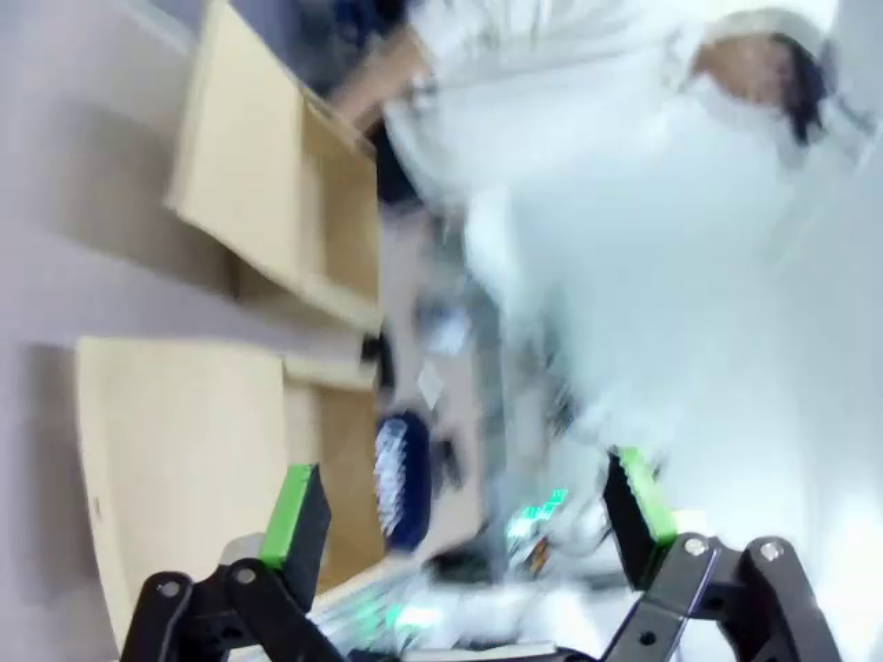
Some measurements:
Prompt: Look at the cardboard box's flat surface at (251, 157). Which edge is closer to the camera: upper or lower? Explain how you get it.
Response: Normal (right, down, forward): x=0.99, y=-0.09, z=-0.10
Result: lower

